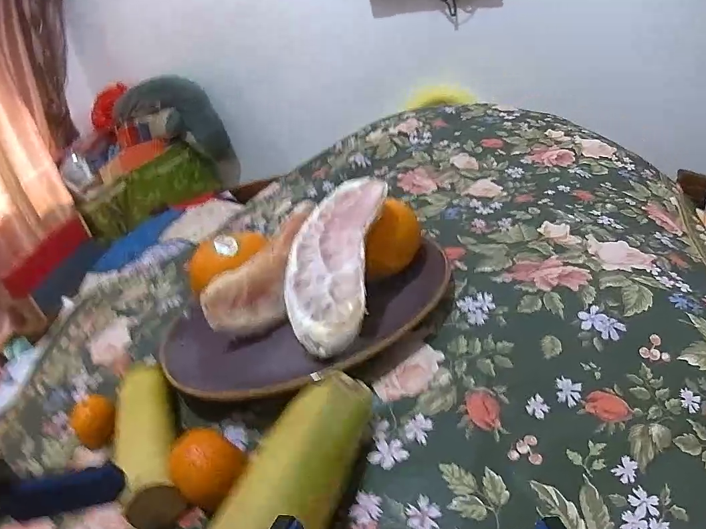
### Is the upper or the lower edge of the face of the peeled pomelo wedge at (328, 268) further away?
the upper edge

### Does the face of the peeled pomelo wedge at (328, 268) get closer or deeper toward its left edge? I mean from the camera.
deeper

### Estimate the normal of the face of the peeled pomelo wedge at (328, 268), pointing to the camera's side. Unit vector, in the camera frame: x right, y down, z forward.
(-0.35, -0.50, -0.79)

